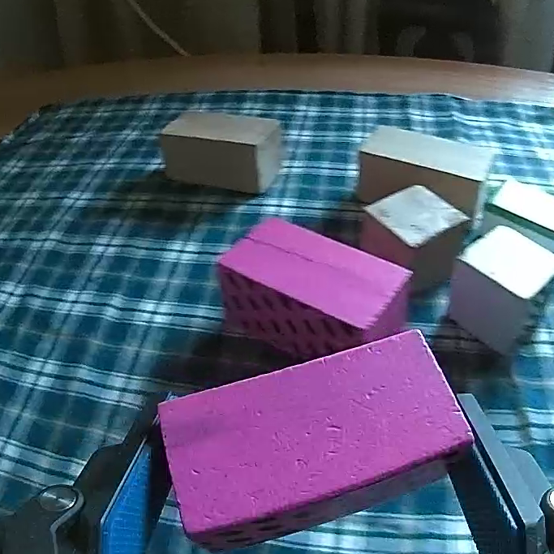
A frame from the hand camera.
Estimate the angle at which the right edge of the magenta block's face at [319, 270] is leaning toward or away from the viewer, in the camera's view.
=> toward the viewer by 3 degrees
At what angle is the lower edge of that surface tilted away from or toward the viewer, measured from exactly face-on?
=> toward the viewer by 46 degrees
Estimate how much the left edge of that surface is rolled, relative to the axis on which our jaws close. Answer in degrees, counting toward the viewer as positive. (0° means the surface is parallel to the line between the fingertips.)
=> -4
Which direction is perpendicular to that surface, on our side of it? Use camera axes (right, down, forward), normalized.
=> (-0.09, -0.72, -0.69)
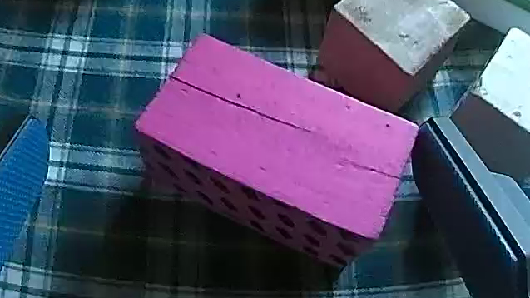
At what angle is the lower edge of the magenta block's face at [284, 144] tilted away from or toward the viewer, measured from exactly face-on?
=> toward the viewer by 22 degrees
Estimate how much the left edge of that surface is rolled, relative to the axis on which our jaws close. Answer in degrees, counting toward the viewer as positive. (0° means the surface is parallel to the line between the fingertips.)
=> -1
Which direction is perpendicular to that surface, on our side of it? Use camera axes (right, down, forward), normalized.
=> (0.05, -0.36, -0.93)
